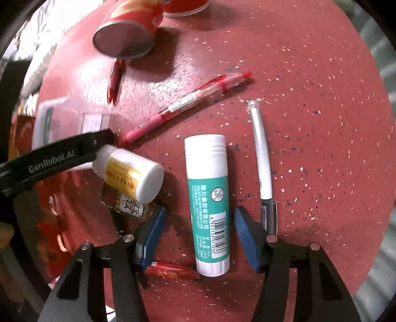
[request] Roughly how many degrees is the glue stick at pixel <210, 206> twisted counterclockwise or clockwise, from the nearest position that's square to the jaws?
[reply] 6° CCW
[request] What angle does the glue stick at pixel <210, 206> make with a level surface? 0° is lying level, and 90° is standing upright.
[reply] 0°
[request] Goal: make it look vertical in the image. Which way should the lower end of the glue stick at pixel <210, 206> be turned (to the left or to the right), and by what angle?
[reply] Turn it 5° left
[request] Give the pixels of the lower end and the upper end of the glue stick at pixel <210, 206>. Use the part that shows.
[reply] <215, 276> and <203, 134>
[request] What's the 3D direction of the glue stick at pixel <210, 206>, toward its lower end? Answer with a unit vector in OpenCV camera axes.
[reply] (0.09, 1.00, 0.00)
